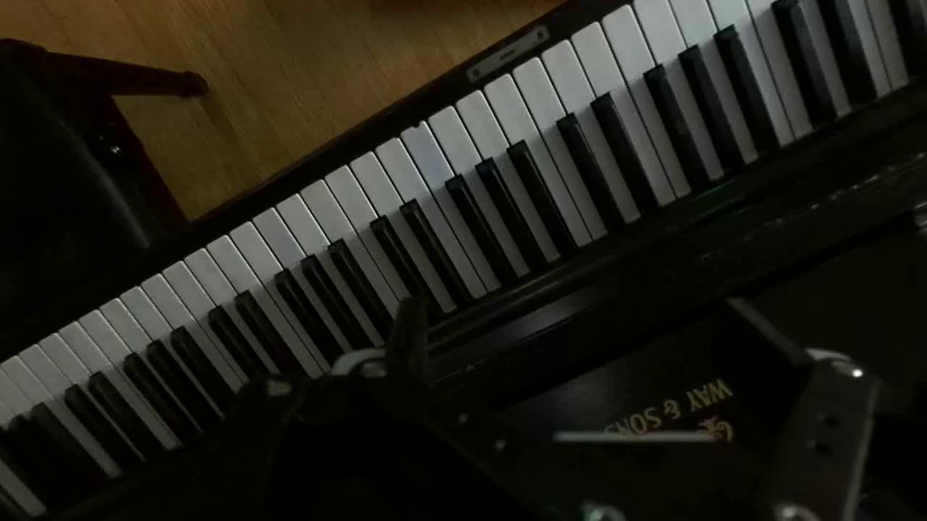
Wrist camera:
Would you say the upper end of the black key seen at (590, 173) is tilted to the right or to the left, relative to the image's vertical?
left
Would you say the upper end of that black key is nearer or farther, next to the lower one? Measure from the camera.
nearer
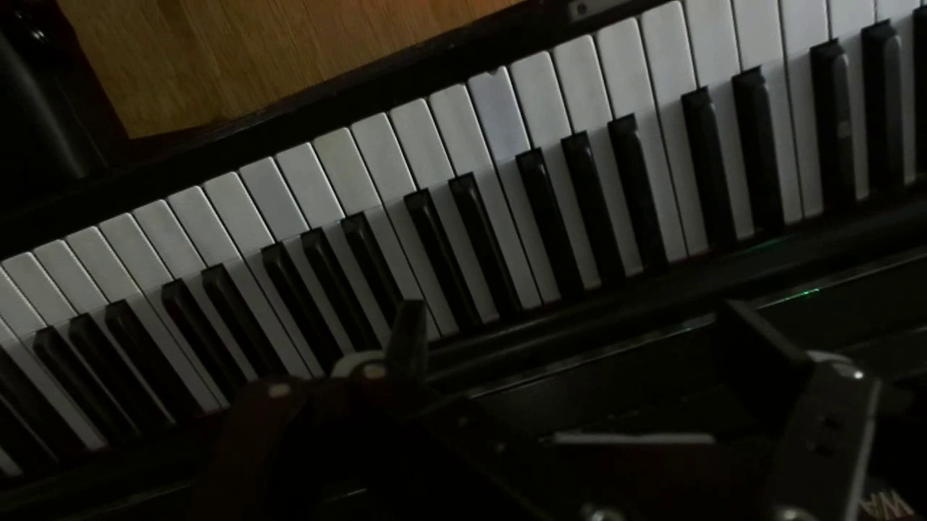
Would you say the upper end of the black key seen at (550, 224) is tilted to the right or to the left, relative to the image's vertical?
left
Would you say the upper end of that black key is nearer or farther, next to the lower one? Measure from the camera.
nearer
